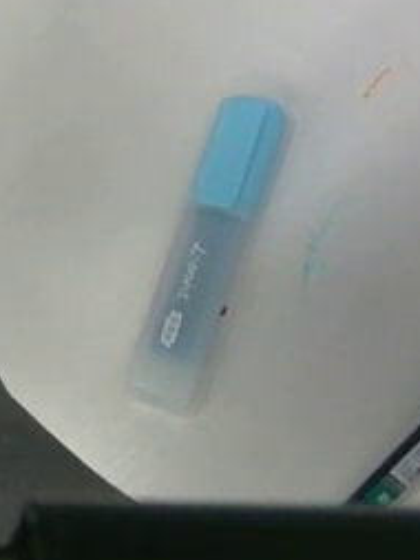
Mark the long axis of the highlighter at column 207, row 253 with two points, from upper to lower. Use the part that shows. column 261, row 96 and column 154, row 405
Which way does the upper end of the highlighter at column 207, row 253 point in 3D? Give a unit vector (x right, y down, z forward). [0.32, -0.94, 0.08]
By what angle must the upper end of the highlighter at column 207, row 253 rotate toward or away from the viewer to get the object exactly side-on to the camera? turn it 6° toward the viewer
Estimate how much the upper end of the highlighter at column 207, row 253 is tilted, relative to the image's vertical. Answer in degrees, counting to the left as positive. -19
